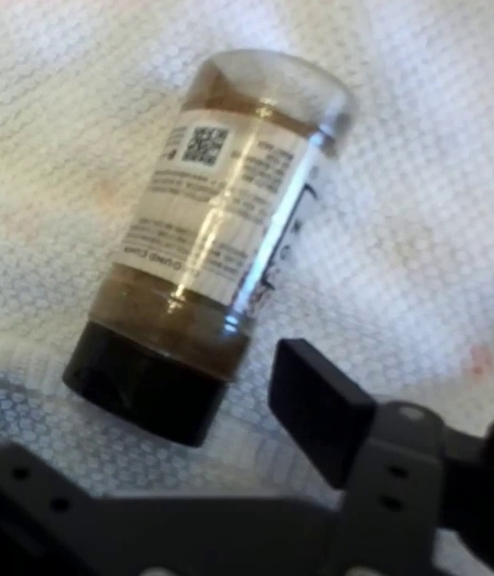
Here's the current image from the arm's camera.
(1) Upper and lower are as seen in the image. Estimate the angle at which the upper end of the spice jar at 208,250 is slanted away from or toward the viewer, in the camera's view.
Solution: Away by 11 degrees
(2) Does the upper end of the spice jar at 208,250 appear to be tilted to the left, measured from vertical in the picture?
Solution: No
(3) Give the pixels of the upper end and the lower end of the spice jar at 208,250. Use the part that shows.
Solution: 297,58 and 130,420
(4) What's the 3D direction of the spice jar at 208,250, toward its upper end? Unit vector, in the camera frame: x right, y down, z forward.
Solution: [0.39, -0.91, 0.14]
